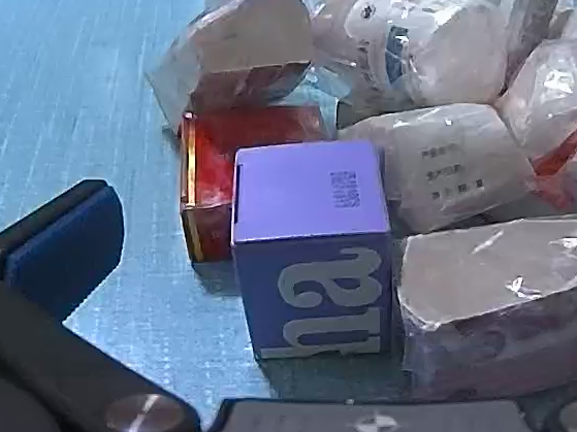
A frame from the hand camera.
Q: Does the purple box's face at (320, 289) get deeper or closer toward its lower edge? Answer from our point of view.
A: Deeper
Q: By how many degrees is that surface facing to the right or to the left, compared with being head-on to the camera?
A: 3° to the right
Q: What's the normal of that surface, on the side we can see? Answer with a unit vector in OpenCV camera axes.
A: x=0.00, y=0.71, z=-0.71
